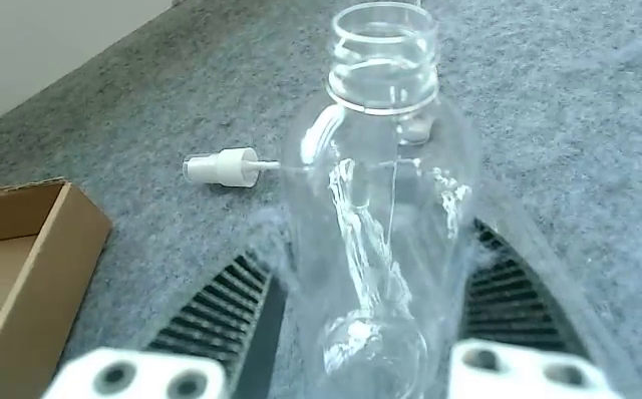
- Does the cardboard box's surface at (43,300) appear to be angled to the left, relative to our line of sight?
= Nope
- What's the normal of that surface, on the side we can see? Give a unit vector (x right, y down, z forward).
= (0.98, -0.12, -0.19)
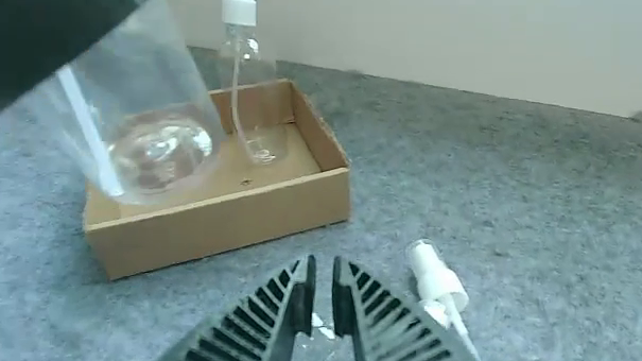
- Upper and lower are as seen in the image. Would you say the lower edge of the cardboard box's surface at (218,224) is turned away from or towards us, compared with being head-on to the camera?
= Away from us
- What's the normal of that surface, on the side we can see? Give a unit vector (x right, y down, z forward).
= (0.28, 0.58, -0.76)
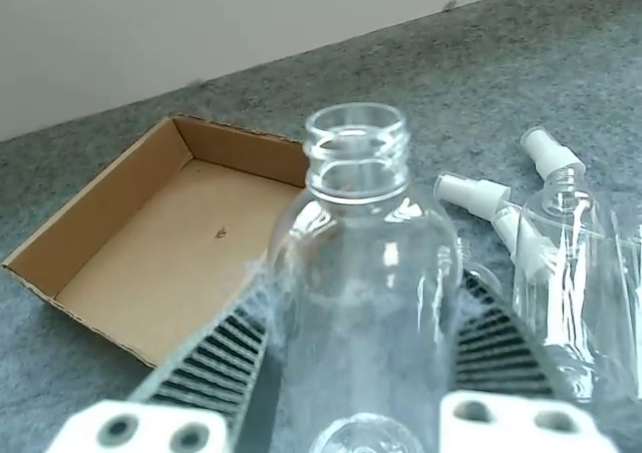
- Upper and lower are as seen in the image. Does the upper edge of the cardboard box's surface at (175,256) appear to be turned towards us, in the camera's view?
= Nope
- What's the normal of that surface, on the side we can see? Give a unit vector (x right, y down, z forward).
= (-0.17, -0.65, -0.74)
